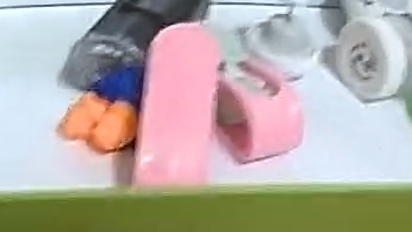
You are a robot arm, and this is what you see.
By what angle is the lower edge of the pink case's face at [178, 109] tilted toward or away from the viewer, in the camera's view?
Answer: Toward the viewer by 26°
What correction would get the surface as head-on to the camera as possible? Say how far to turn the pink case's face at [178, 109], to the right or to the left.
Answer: Turn it to the left by 4°
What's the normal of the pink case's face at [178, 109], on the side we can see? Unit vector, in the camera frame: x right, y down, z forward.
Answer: (0.10, -0.42, -0.90)
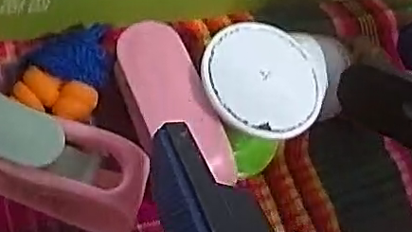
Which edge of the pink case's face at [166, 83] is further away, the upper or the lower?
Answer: The upper edge
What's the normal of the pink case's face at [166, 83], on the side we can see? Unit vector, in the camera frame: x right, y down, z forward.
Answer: (0.16, -0.38, -0.91)
